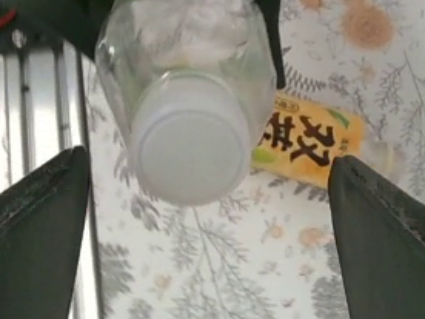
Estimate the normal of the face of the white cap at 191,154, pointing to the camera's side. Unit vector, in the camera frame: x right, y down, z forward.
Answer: (0.05, 0.47, -0.88)
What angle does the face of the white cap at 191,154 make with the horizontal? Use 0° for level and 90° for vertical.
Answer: 42°.
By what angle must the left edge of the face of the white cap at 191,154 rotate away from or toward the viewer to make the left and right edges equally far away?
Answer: Turn it away from the viewer by 1°.
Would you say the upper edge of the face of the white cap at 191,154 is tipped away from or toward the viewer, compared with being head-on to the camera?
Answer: Toward the viewer.
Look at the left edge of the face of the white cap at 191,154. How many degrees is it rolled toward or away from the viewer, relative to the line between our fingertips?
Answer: Toward the viewer by 3°.
